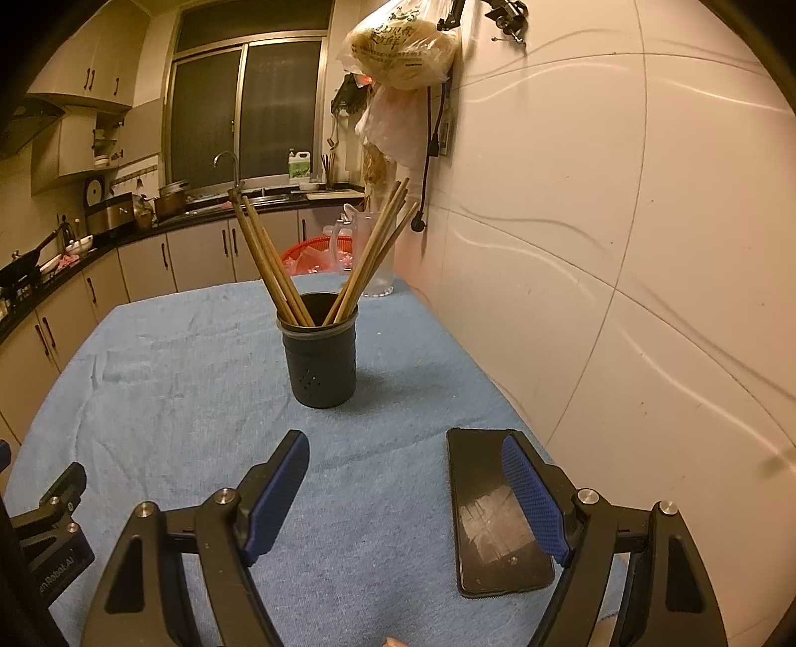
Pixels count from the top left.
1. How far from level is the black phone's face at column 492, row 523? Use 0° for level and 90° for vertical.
0 degrees
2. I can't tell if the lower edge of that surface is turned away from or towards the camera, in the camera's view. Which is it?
towards
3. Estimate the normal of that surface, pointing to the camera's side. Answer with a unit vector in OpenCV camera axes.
x=0.06, y=-0.87, z=-0.48
